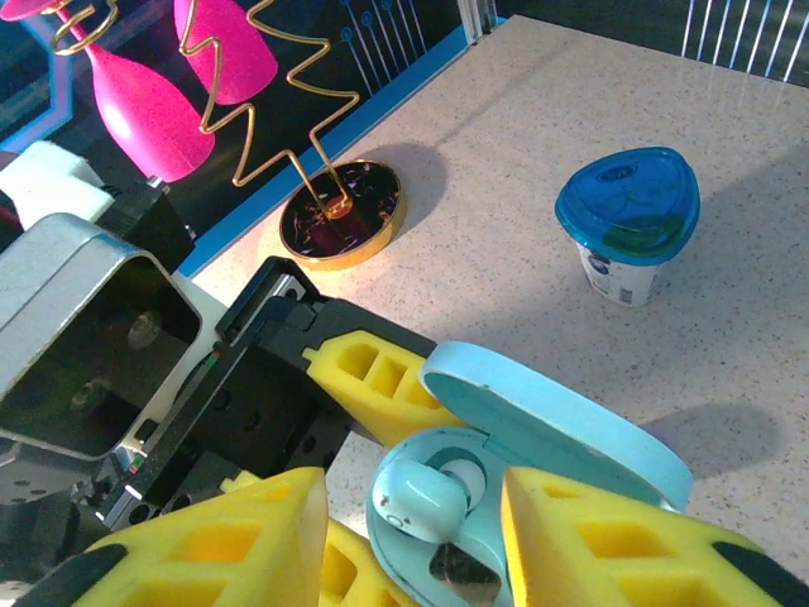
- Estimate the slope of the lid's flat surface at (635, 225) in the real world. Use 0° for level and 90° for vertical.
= 5 degrees
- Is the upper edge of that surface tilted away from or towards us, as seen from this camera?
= Away from us
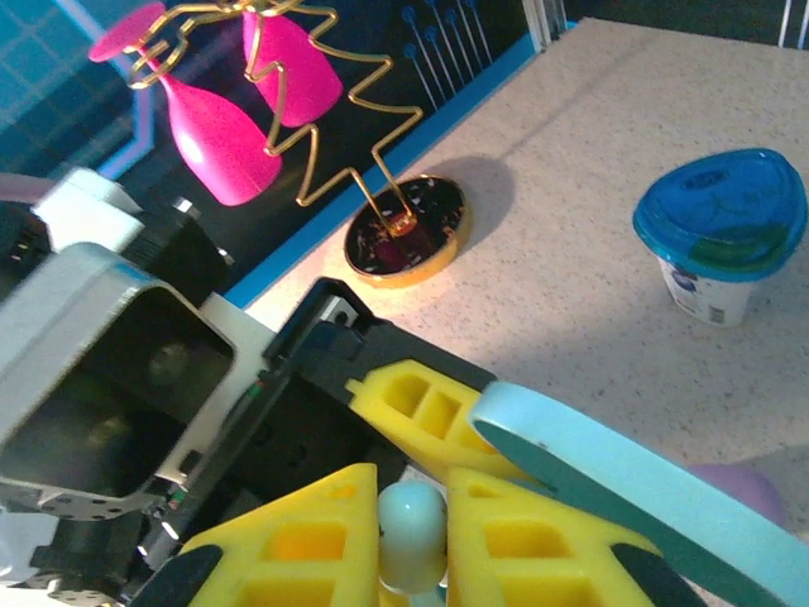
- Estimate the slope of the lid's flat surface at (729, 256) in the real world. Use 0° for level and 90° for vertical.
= 7 degrees
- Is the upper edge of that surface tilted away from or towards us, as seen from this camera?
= Away from us
